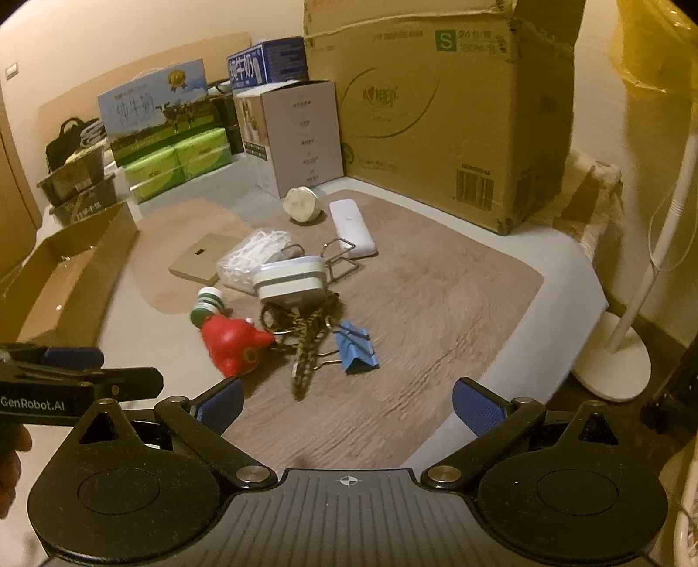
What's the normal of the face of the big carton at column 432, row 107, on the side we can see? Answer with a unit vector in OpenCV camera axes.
(-0.77, 0.46, -0.45)
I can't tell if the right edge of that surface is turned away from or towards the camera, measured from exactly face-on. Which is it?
towards
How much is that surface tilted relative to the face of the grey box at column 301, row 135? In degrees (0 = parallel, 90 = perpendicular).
86 degrees
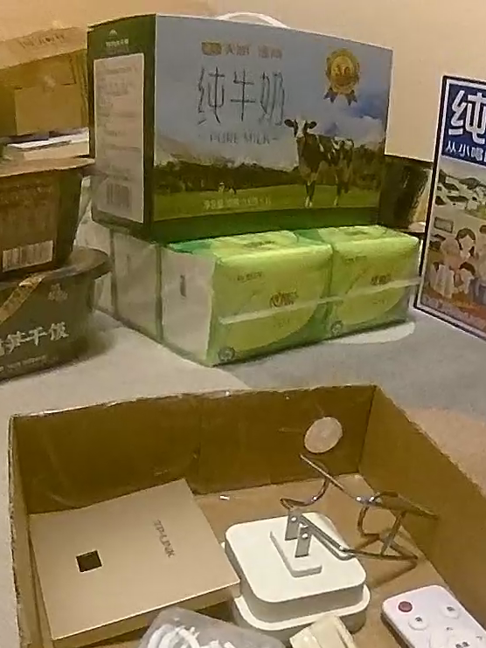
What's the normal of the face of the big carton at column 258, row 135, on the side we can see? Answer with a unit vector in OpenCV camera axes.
(0.59, 0.31, -0.74)
